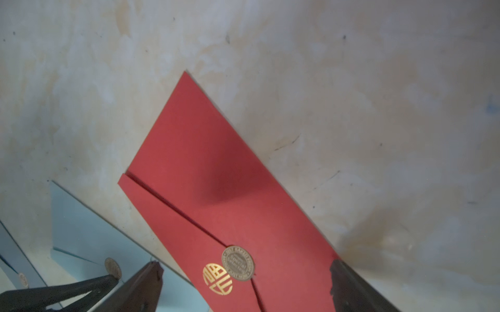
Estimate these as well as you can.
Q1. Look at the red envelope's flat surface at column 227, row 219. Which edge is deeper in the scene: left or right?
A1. the left edge

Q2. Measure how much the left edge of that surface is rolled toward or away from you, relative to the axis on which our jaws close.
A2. away from me by 20 degrees

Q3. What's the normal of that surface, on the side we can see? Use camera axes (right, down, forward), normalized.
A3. [-0.33, 0.16, -0.93]

